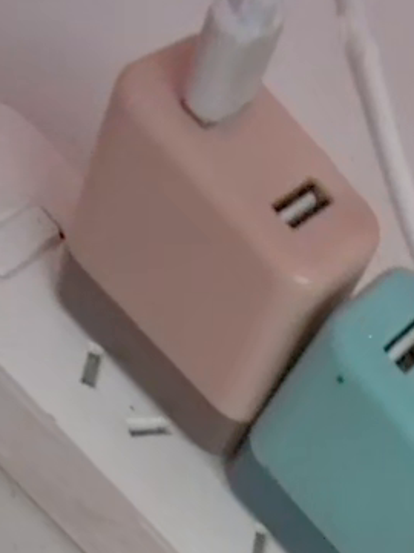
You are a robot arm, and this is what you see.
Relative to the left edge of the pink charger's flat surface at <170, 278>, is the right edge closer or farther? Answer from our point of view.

Closer.

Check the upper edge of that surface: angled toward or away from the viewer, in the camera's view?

Toward.

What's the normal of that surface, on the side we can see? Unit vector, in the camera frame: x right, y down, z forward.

[-0.61, 0.35, -0.71]

